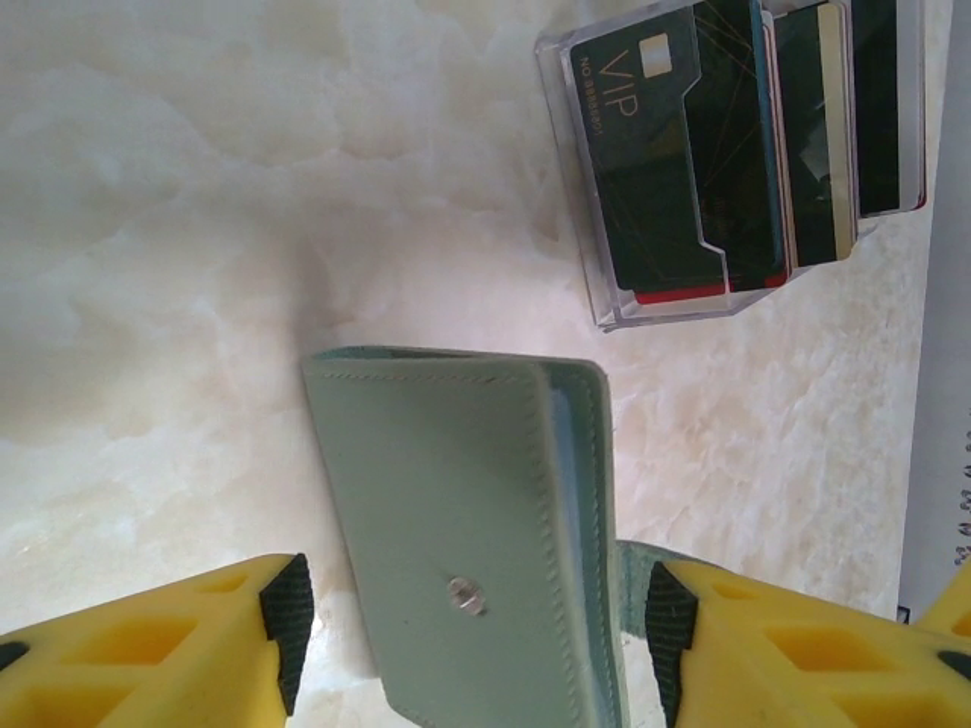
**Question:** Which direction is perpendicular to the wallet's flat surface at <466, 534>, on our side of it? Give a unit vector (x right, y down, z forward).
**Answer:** [-0.59, 0.29, -0.75]

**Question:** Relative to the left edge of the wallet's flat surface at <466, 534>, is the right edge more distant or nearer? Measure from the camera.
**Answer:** nearer

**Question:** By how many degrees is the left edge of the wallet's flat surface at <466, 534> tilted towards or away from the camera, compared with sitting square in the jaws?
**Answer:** away from the camera by 37°

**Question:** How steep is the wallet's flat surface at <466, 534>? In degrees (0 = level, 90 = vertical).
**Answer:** 79°

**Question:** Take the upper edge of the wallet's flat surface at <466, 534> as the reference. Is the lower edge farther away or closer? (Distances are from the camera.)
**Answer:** farther away

